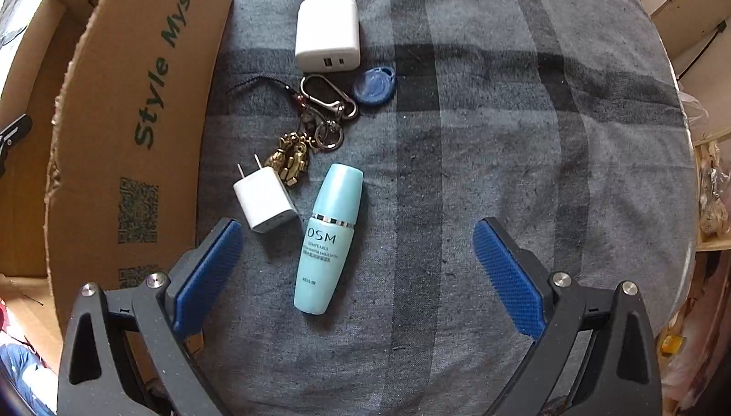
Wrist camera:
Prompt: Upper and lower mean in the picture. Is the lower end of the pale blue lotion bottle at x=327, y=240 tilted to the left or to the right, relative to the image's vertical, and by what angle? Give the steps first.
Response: Ends: lower x=308, y=313; upper x=347, y=166
Result: to the left by 15°

